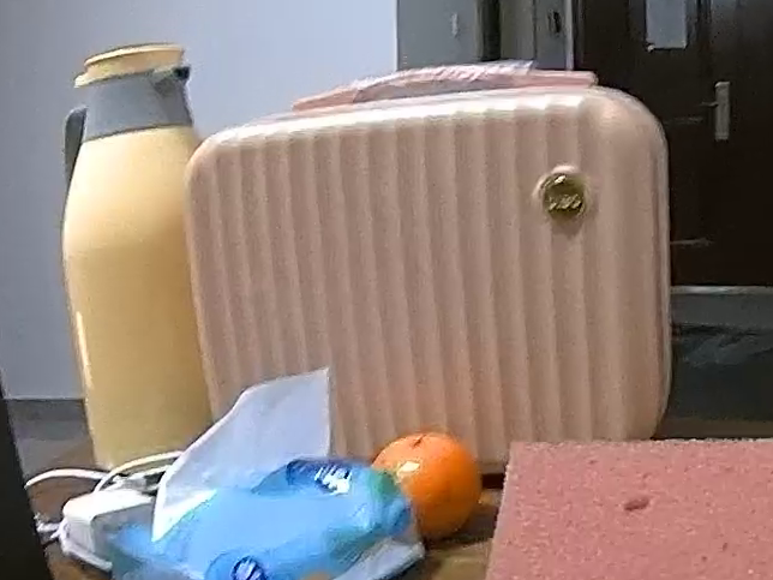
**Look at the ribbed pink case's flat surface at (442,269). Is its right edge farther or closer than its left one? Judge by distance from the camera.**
closer

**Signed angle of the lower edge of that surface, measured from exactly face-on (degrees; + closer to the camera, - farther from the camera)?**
-10

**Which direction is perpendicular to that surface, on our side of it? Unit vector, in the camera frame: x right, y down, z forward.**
[-0.36, 0.19, -0.91]

